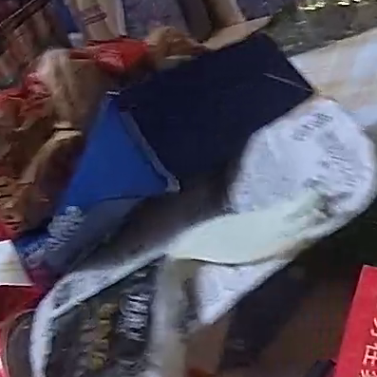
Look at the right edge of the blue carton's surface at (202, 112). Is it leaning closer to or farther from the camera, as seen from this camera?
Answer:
farther from the camera
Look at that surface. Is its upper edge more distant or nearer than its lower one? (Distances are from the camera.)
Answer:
more distant
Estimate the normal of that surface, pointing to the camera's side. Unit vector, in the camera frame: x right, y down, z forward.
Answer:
x=0.49, y=-0.43, z=-0.75
